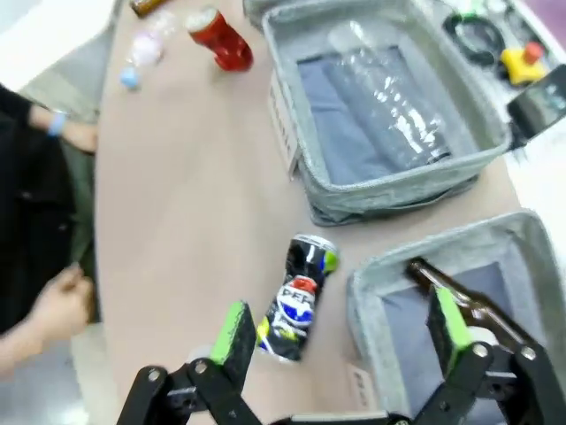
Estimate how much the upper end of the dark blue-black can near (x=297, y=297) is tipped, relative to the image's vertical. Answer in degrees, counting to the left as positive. -20
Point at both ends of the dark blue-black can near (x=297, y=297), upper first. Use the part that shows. (x=318, y=237) and (x=275, y=357)
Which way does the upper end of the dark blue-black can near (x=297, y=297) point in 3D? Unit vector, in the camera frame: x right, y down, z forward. (0.34, -0.91, 0.24)
